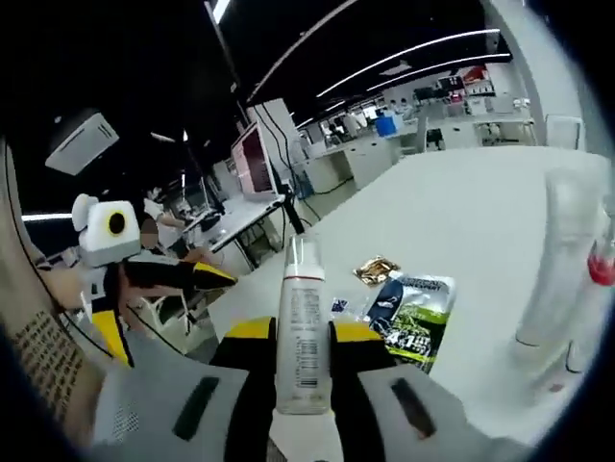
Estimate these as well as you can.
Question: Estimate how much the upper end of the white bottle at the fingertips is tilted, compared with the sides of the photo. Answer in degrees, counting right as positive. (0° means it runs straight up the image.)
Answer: -2

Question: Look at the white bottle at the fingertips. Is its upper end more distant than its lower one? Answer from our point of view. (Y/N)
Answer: Y

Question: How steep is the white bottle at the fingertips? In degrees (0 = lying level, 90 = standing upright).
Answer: 18 deg

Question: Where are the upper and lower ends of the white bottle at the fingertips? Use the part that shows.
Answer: 301,236 and 306,414

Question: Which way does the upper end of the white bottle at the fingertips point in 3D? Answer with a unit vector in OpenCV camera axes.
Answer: (-0.04, -0.66, 0.75)

